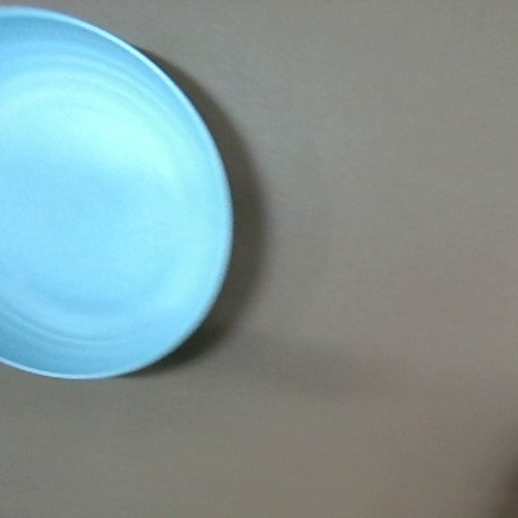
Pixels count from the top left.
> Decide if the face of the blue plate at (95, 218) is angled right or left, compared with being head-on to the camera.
Left.
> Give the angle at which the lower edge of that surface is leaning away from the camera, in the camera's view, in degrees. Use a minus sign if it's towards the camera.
0
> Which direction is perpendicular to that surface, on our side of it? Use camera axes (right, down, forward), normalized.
x=-0.39, y=0.04, z=-0.92
